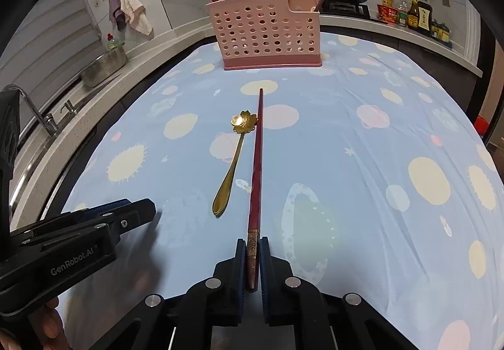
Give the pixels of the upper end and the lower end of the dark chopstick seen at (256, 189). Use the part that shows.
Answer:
(261, 88) and (250, 291)
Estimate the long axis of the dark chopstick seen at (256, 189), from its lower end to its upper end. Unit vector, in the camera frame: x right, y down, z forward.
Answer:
x=0.06, y=-0.77, z=0.63
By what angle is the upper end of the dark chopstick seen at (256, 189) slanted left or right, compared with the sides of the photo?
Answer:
right by 3°
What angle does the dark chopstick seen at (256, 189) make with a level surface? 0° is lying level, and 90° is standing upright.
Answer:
1°
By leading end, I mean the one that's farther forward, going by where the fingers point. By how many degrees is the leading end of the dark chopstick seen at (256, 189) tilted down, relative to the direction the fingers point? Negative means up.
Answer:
-42
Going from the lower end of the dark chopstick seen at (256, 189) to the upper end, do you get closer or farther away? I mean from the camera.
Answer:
farther away
